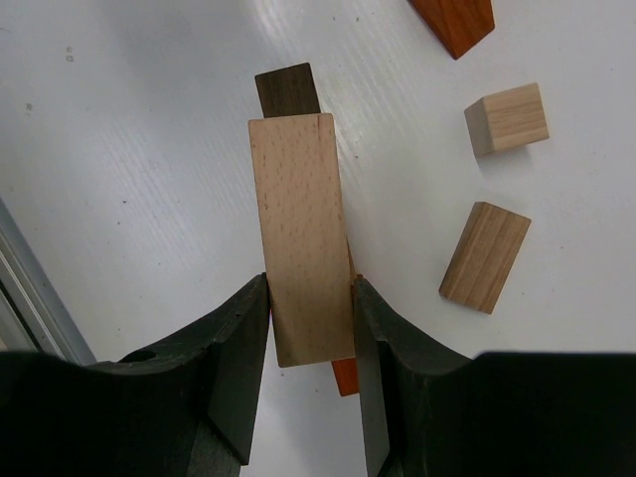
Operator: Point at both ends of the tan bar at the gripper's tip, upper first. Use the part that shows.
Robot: 286,117 and 319,362
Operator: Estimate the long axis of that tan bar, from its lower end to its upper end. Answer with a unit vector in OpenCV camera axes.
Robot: x=-0.13, y=-0.99, z=-0.09
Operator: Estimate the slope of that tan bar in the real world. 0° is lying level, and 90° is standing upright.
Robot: 1°
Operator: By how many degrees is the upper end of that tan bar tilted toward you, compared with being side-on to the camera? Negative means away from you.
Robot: 5
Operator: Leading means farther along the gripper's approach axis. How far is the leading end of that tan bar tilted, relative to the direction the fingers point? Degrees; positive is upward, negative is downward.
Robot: 45
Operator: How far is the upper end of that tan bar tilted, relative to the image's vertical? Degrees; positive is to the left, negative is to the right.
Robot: 8
